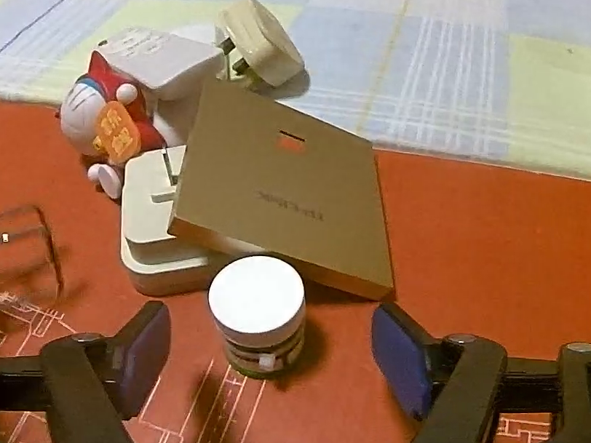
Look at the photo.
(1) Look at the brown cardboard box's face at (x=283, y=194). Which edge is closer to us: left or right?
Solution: left
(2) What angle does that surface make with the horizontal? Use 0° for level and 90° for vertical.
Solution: 28 deg
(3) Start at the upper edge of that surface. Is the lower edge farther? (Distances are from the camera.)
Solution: no
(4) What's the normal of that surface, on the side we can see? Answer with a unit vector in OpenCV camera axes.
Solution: (0.41, -0.59, -0.70)
